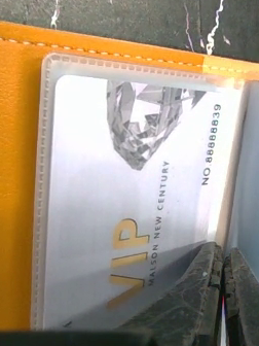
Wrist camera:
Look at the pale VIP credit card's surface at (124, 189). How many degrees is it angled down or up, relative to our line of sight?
15° down
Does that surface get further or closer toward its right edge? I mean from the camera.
further
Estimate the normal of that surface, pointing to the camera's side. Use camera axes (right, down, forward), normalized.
x=0.40, y=0.21, z=-0.89
